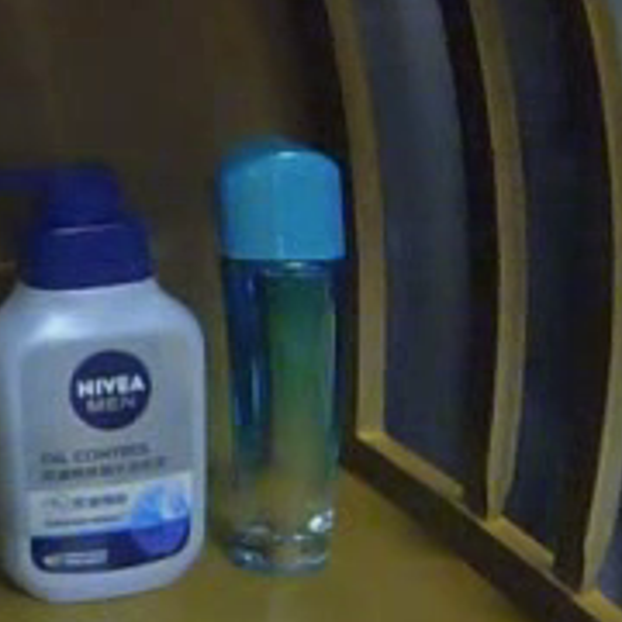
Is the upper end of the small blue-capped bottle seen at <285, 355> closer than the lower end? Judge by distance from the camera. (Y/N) Y
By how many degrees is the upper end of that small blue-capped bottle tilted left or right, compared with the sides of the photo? Right by 1 deg.
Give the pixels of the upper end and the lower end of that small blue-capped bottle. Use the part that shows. <275, 139> and <271, 571>
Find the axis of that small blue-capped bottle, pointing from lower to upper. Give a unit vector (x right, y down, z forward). (0.04, -0.95, -0.30)
